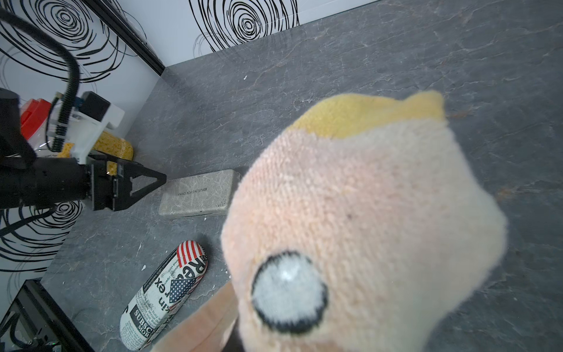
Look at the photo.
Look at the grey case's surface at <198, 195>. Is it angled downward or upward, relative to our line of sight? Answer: up
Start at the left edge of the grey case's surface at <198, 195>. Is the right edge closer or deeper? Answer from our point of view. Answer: closer
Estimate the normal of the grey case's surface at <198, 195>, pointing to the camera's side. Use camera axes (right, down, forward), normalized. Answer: (-0.39, -0.42, -0.82)
